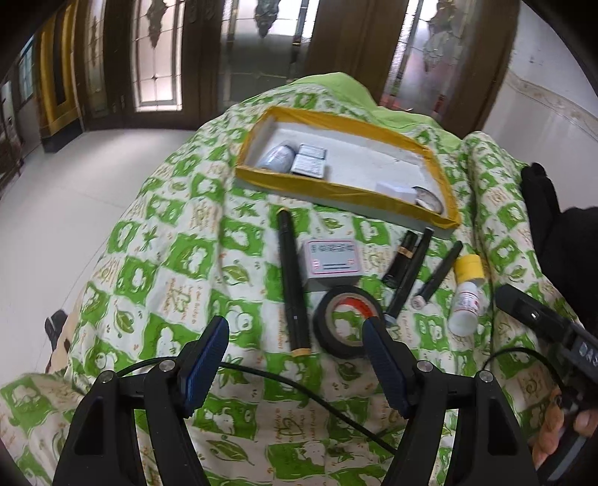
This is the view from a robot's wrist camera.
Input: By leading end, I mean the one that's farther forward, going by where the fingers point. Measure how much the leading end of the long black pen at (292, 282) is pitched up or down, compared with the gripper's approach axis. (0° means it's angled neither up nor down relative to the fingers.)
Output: up by 40 degrees
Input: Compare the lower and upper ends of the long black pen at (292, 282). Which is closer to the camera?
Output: lower
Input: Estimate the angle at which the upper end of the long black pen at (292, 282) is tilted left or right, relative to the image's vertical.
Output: left by 6 degrees
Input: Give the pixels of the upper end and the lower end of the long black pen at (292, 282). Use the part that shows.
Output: (284, 209) and (300, 355)
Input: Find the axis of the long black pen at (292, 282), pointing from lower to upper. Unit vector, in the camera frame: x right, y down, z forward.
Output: (-0.12, -0.78, 0.61)
